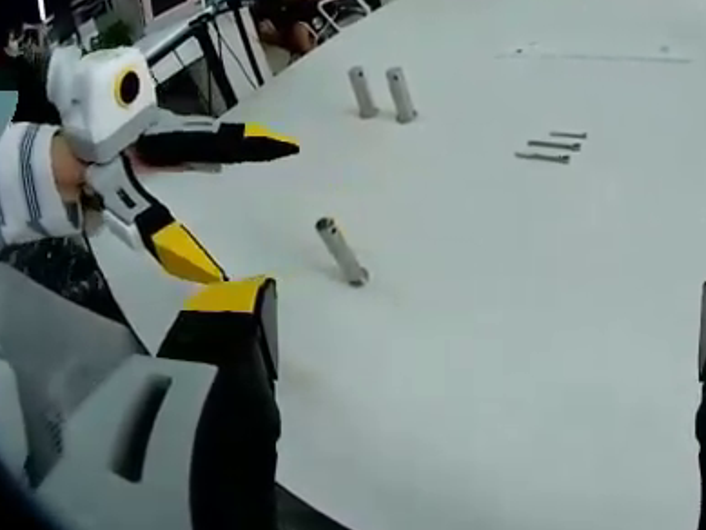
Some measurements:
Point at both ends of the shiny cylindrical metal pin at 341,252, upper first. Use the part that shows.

320,218 and 362,285

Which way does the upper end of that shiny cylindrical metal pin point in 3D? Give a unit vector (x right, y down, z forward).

x=-0.39, y=-0.64, z=-0.66

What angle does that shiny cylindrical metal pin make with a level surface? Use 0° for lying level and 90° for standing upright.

86°

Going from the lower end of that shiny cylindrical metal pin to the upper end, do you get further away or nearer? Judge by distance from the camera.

nearer

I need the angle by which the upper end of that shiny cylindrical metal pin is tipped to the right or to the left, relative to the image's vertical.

to the left by 32°

